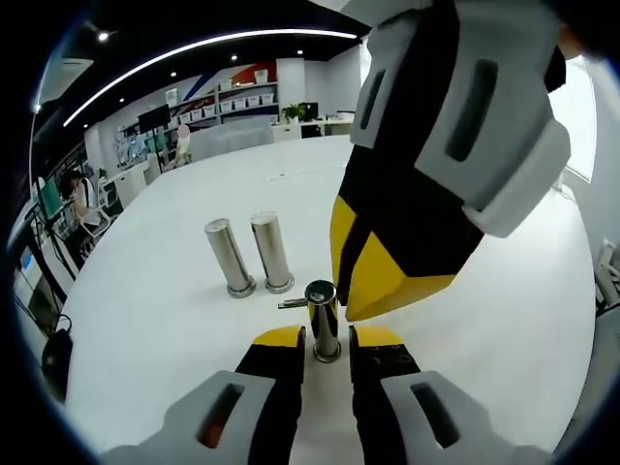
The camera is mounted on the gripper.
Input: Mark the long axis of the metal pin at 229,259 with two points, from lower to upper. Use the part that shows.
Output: 246,296 and 214,220
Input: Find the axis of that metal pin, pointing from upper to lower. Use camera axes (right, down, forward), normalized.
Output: x=0.10, y=0.83, z=0.55
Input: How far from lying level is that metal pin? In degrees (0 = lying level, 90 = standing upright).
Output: 89°
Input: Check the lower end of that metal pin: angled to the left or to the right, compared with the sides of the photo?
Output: to the right
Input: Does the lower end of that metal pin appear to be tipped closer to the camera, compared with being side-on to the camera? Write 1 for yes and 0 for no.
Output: 0
